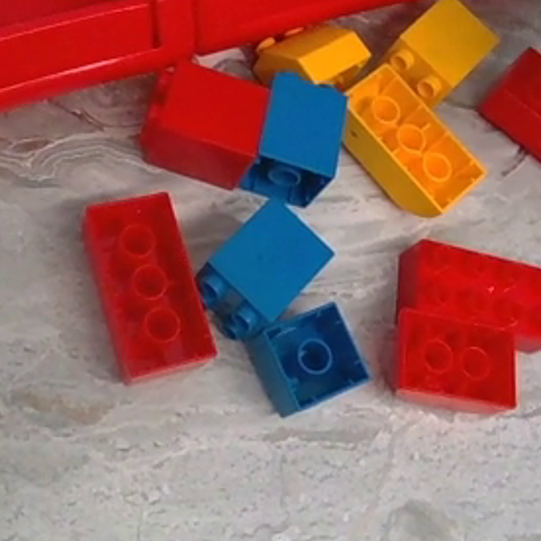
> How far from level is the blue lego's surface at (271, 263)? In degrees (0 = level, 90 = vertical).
1 degree
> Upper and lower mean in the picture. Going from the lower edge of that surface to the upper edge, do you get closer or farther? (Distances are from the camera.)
farther
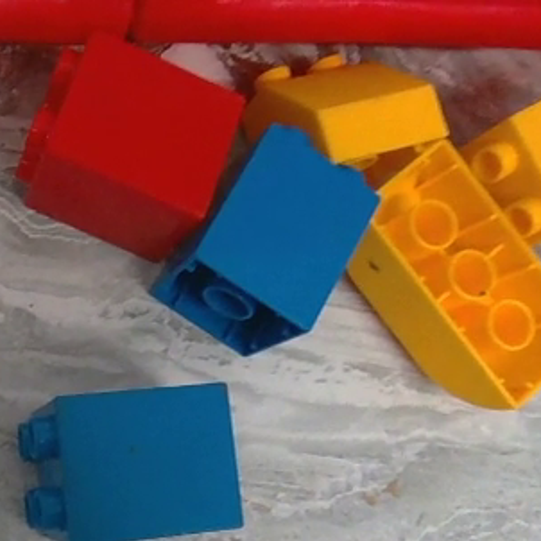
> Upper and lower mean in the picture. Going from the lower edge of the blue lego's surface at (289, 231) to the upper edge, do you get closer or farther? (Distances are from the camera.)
farther
